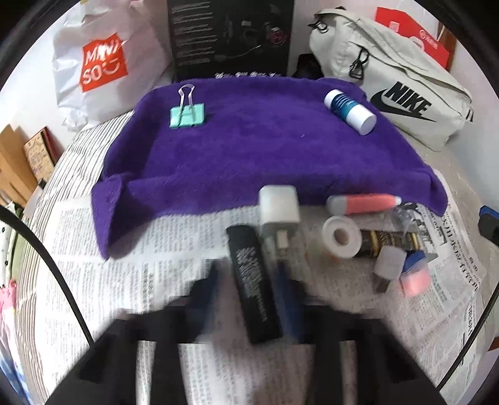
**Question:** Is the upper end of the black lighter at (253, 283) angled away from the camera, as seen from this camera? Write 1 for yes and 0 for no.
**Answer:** 1

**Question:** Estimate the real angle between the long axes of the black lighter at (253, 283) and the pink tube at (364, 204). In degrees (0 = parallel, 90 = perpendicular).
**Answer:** 85°

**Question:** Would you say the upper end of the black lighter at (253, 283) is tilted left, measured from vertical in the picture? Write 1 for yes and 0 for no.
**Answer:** 1

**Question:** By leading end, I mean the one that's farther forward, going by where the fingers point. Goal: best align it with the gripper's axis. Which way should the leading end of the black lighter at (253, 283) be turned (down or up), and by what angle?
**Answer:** turn it 40° down

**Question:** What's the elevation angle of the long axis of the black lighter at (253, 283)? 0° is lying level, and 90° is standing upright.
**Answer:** 5°

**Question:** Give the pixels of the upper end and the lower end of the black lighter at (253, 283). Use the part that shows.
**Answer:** (240, 224) and (265, 342)

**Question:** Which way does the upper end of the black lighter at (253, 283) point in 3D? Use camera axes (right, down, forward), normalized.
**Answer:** x=-0.20, y=-0.77, z=0.61

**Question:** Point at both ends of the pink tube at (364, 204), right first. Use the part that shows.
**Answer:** (401, 202) and (326, 206)

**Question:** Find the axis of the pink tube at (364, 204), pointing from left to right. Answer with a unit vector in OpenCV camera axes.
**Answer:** x=0.99, y=-0.06, z=0.09

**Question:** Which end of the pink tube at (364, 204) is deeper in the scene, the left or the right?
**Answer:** the right end

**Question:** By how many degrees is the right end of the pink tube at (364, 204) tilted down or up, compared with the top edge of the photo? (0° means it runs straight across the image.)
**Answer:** 3° up

